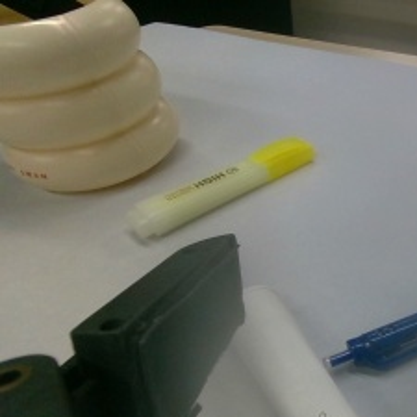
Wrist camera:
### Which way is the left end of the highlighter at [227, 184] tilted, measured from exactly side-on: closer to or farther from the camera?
Closer

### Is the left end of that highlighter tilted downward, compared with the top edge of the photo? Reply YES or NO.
YES

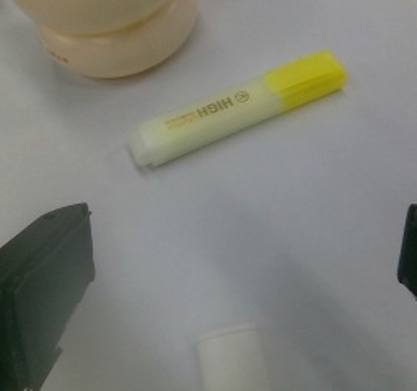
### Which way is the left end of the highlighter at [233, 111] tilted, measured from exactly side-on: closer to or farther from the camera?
Closer

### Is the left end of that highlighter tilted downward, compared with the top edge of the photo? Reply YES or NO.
YES

